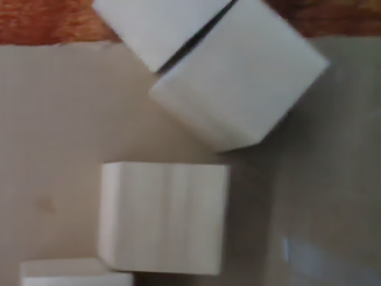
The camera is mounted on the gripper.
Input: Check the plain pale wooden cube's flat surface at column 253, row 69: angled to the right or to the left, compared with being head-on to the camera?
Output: Right.
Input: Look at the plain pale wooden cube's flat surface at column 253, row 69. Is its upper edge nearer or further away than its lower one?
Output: Further away.
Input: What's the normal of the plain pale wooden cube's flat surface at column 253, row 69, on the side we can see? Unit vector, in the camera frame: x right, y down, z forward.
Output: x=0.28, y=-0.07, z=-0.96
